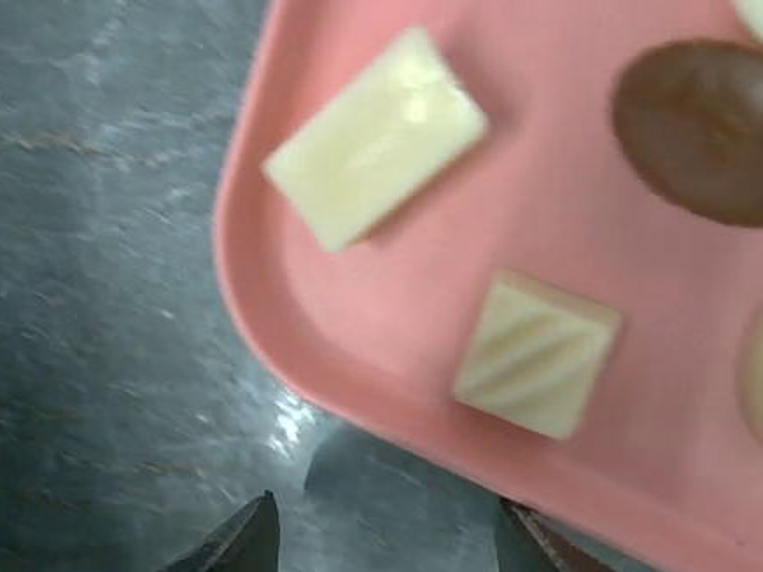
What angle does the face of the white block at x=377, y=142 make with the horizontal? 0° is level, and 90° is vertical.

4 deg

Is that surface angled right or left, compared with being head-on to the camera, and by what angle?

14 deg left

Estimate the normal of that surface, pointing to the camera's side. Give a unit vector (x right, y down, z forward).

x=-0.23, y=0.08, z=-0.97

